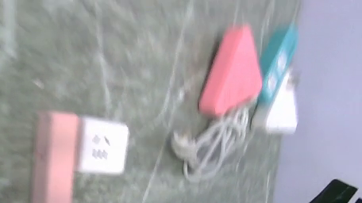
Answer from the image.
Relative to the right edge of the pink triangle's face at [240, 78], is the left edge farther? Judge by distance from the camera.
No.
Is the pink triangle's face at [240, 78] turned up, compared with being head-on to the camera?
No.
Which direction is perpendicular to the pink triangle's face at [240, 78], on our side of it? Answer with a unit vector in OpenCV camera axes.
(0.79, 0.13, -0.60)
